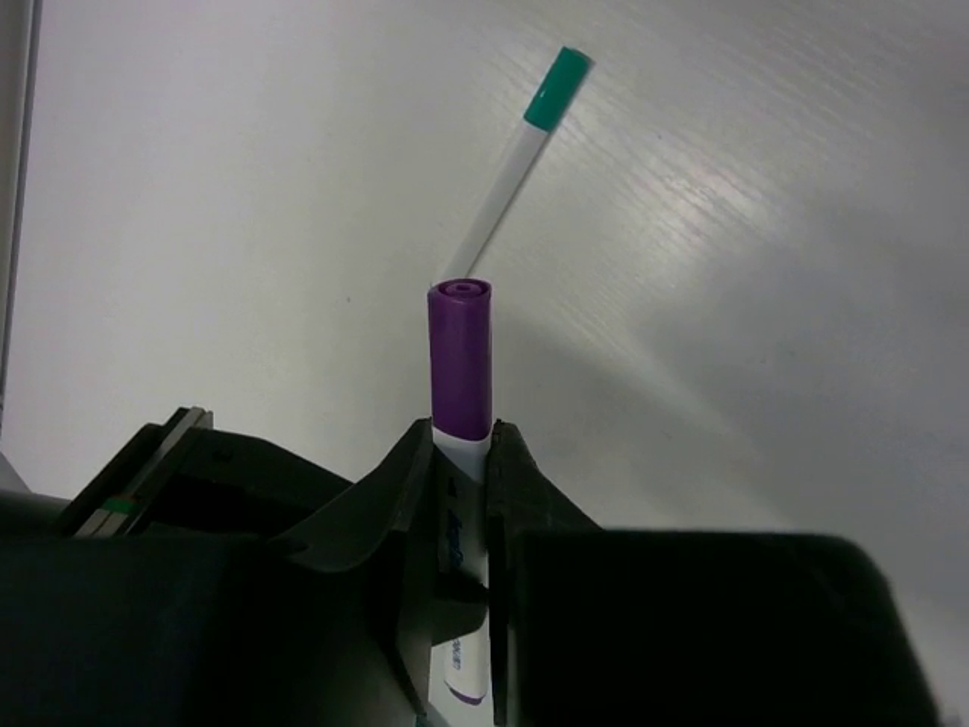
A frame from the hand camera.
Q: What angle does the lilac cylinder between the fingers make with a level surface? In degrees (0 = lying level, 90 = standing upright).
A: 12 deg.
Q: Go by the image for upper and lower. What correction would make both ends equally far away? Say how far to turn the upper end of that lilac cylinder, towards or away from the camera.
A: Turn it away from the camera by 31 deg.
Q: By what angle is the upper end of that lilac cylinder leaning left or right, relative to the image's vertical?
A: Left by 1 deg.
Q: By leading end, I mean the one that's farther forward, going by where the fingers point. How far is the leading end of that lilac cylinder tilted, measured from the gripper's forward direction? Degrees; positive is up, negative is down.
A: 71
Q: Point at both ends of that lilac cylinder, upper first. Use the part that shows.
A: x=460, y=279 and x=461, y=440
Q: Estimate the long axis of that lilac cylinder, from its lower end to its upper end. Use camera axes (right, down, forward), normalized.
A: x=0.01, y=-0.86, z=-0.51
